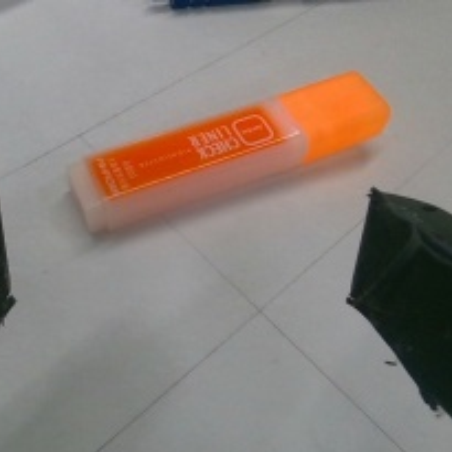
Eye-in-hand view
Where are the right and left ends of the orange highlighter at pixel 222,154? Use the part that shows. 386,97 and 78,205
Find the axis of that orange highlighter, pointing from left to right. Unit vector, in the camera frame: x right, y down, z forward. [0.86, -0.34, 0.38]
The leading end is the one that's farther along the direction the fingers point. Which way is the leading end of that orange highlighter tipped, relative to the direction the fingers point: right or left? right
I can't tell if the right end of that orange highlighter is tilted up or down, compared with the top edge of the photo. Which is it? up
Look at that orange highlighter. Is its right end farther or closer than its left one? farther
